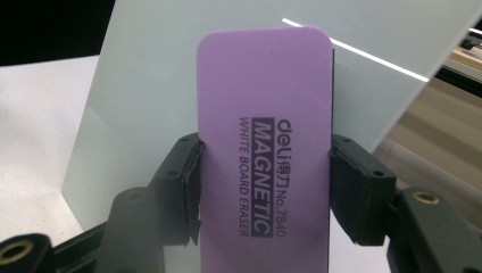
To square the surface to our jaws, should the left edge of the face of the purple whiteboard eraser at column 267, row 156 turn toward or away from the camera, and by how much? Turn it 8 deg toward the camera
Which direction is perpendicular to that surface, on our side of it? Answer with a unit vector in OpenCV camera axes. (-0.14, 0.06, -0.99)
